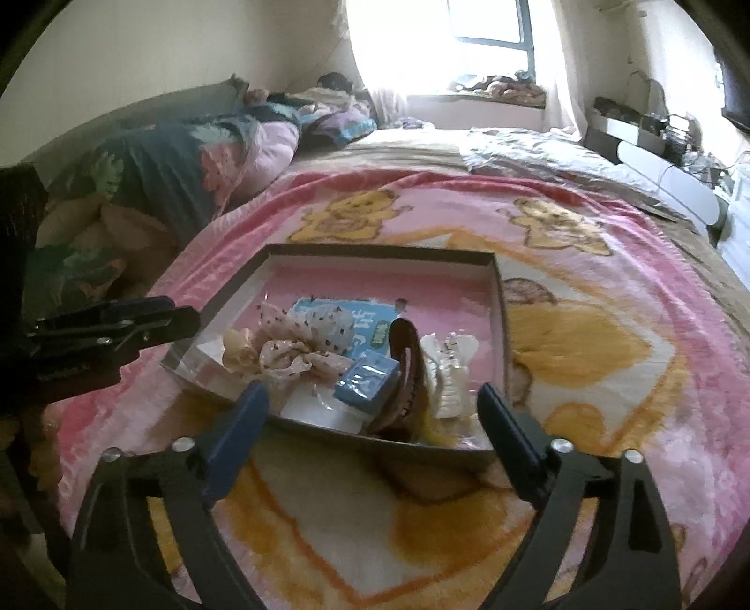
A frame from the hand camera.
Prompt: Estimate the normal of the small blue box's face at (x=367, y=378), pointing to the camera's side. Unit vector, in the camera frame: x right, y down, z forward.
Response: [-0.04, -0.77, -0.64]

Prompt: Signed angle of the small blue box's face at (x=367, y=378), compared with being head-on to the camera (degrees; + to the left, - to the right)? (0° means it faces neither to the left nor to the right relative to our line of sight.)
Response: 4

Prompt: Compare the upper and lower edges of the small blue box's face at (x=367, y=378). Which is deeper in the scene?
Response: the upper edge

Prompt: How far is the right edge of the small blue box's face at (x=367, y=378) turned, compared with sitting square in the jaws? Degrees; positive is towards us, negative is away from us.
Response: 3

